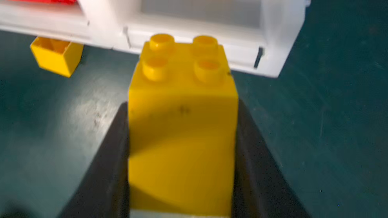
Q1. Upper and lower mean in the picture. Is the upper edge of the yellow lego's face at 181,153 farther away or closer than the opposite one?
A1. Closer.

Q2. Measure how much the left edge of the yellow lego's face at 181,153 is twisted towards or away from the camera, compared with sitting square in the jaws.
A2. 1 deg away.

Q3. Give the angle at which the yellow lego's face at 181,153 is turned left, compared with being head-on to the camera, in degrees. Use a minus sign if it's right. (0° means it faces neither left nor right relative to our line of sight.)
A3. -2

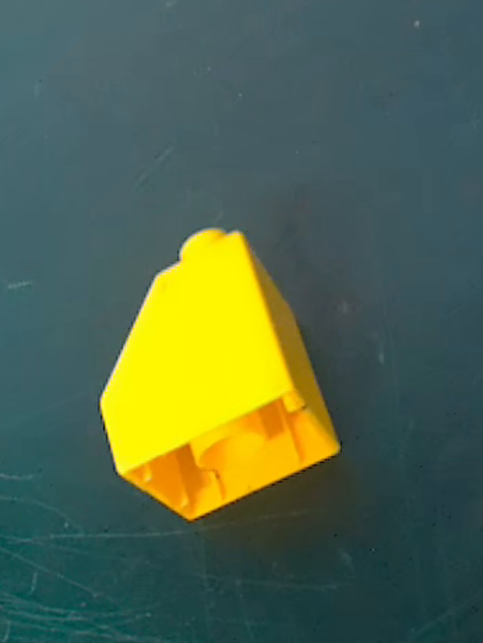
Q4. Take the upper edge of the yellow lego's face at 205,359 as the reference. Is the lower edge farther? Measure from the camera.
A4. No.

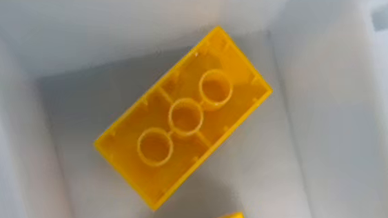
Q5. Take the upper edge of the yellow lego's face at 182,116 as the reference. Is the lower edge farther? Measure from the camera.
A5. No.

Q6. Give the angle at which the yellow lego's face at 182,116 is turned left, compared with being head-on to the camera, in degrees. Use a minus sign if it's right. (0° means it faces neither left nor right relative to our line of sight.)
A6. -4

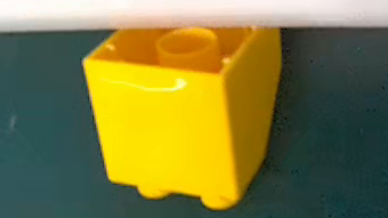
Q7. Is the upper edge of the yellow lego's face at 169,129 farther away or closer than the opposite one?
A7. Closer.

